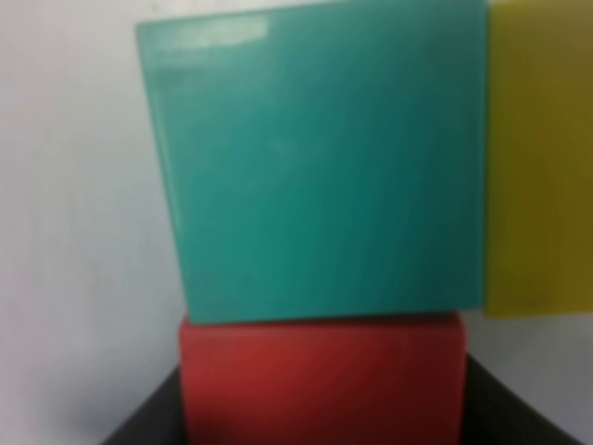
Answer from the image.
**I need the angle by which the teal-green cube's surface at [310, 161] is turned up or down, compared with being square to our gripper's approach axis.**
4° up

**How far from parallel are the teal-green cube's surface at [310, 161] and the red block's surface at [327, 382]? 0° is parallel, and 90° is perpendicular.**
1°

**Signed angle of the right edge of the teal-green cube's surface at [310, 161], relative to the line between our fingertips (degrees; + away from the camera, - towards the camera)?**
-1

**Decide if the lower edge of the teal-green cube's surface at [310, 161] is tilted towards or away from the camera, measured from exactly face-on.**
Away

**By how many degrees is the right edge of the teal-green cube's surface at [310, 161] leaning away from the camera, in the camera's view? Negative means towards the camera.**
2

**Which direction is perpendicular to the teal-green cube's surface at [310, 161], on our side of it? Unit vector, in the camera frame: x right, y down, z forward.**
x=0.02, y=0.33, z=-0.94

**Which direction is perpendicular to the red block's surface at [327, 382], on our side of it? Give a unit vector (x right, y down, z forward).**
x=-0.01, y=0.33, z=-0.94

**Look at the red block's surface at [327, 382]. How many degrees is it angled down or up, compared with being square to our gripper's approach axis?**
3° up

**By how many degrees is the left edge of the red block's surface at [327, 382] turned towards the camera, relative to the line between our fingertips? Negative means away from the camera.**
-2

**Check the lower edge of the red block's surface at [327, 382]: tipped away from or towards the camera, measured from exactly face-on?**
Away

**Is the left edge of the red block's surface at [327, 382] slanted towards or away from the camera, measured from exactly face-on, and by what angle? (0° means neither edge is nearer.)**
3° towards

